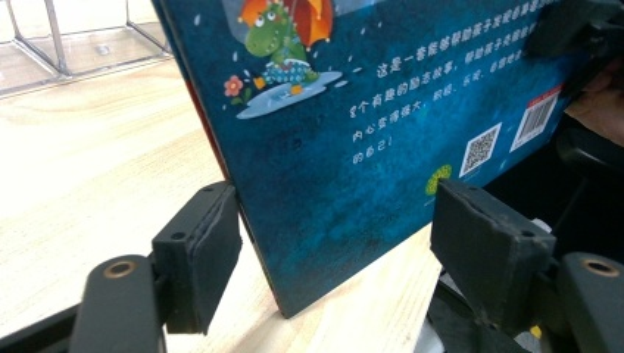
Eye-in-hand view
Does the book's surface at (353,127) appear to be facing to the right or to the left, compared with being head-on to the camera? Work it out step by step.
Normal (right, down, forward): [0.53, 0.47, -0.71]
Result: right
